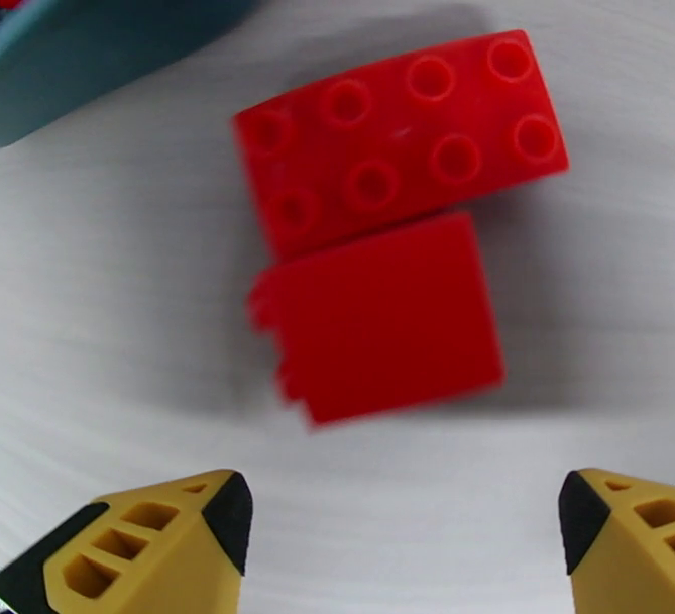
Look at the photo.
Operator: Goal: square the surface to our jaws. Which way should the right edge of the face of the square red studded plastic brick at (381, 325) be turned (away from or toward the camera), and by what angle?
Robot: Turn it 1° away from the camera
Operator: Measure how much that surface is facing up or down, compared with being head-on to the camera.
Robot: 17° down
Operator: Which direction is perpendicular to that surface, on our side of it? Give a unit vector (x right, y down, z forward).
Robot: [-0.13, 0.24, -0.96]
